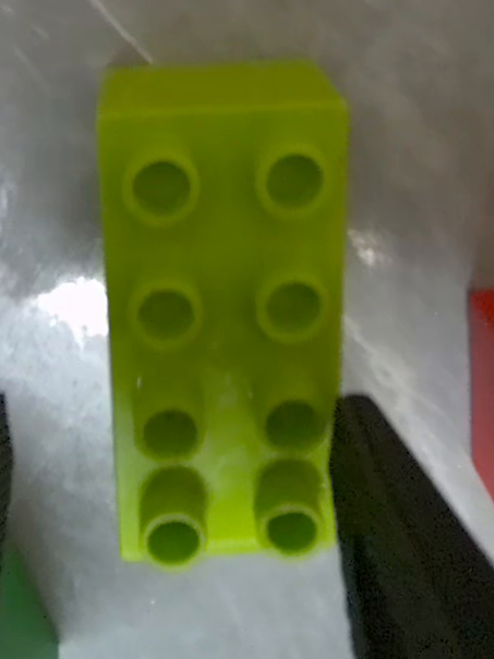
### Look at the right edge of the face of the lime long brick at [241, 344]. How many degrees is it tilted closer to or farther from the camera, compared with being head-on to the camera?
farther by 11 deg

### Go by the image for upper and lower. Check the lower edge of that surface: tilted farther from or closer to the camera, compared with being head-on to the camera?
farther

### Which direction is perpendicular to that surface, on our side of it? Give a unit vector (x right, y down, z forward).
x=0.16, y=0.50, z=-0.85

